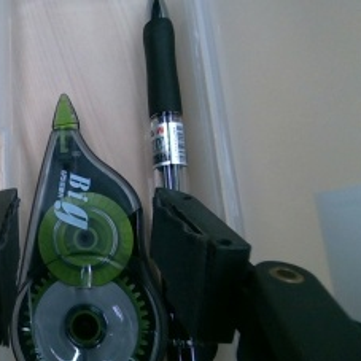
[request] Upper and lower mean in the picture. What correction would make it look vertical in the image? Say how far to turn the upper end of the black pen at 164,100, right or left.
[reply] turn it 5° right
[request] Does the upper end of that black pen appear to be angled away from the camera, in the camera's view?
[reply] yes
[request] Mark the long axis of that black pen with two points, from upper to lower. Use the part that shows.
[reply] 155,0 and 172,190
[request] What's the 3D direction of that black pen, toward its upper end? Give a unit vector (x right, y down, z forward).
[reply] x=-0.09, y=-0.97, z=0.21
